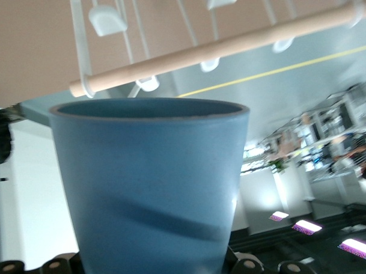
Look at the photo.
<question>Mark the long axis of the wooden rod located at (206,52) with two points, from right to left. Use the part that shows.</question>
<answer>(355,10) and (89,85)</answer>
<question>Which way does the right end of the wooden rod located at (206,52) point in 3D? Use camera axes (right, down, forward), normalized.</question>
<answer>x=0.97, y=-0.24, z=-0.05</answer>
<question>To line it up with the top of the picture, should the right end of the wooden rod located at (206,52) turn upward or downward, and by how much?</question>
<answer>Turn it 16° down</answer>
